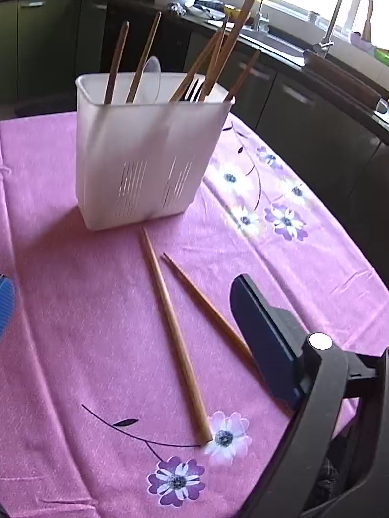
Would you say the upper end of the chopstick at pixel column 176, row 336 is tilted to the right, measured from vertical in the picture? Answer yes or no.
No
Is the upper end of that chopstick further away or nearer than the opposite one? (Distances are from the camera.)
Further away
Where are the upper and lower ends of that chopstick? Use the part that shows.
column 142, row 227 and column 208, row 442
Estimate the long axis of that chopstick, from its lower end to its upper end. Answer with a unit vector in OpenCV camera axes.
[-0.34, -0.82, 0.46]
